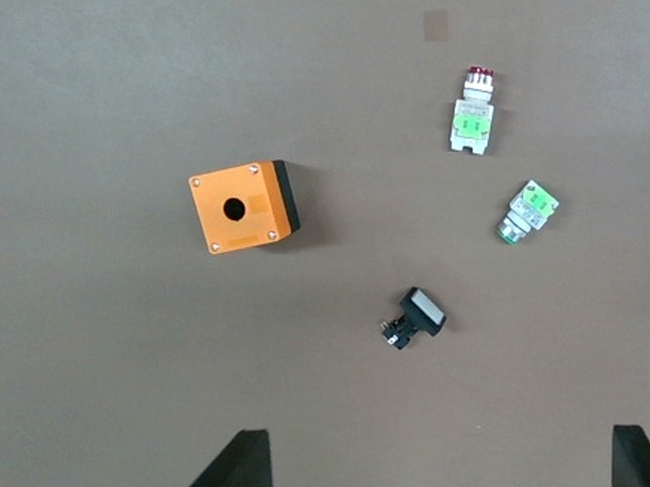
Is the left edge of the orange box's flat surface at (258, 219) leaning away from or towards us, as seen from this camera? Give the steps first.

Normal (right, down, forward): (-0.27, 0.19, -0.94)
Result: away

